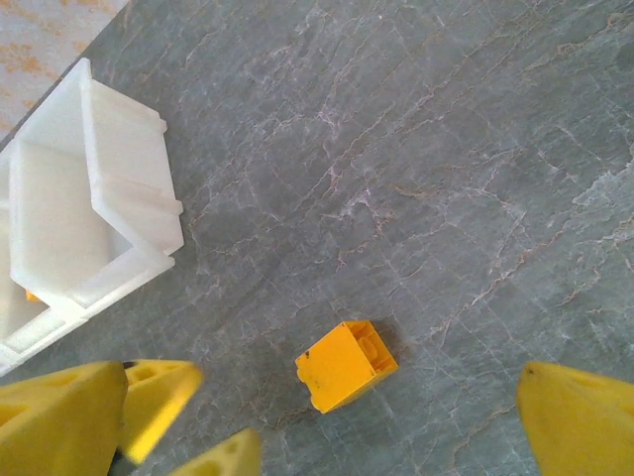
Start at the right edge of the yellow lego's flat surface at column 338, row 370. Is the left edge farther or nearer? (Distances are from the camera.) farther
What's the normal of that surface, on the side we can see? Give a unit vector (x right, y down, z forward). (-0.53, -0.16, -0.83)
